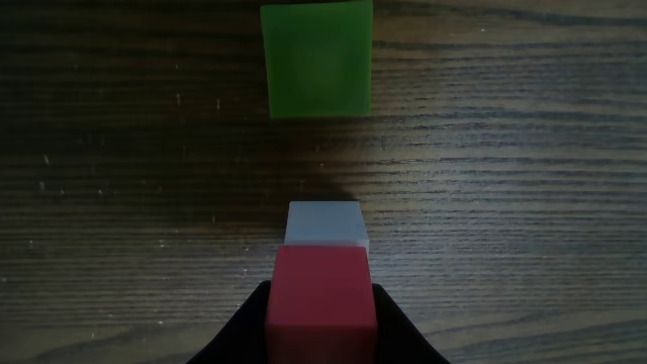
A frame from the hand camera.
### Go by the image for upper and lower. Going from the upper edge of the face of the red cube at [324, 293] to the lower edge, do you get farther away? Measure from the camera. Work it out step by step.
Normal (right, down, forward): x=0.00, y=-0.84, z=-0.55
Result: no

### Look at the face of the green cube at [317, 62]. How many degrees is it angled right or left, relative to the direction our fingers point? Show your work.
Normal (right, down, forward): x=0.02, y=0.37, z=-0.93
Fingers: x=0.04, y=-0.45, z=0.89
Result: right by 4 degrees

